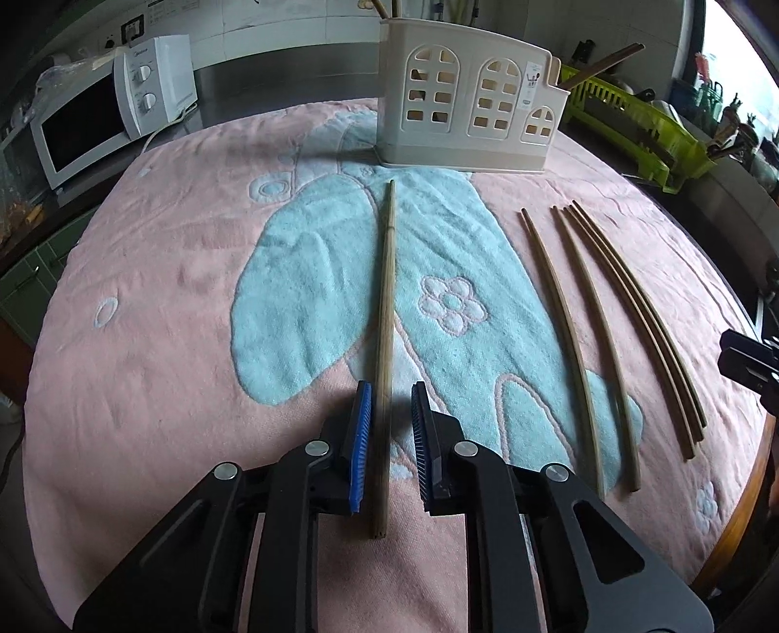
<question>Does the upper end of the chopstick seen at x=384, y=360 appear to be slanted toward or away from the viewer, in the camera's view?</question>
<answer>away</answer>
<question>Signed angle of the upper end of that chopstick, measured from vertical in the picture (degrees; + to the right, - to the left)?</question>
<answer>2</answer>
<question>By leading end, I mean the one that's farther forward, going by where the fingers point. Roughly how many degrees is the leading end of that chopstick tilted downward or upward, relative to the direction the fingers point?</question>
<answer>up by 40°</answer>
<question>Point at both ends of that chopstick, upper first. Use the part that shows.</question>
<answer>x=392, y=180 and x=379, y=538</answer>
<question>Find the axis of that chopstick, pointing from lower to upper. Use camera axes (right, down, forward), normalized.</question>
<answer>[0.03, -0.82, 0.56]</answer>
